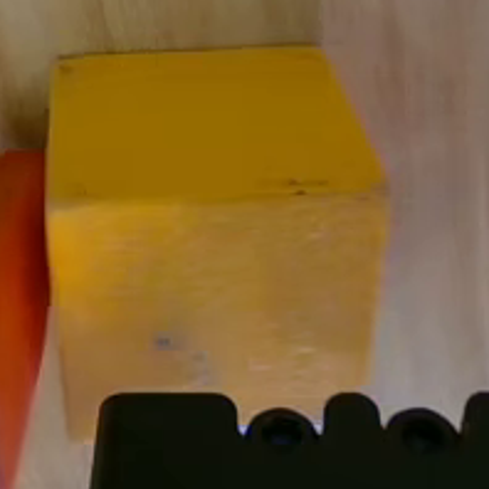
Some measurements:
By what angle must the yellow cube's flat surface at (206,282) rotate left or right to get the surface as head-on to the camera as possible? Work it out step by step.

Normal (right, down, forward): (0.13, 0.59, -0.80)
Result: turn it left by 7 degrees

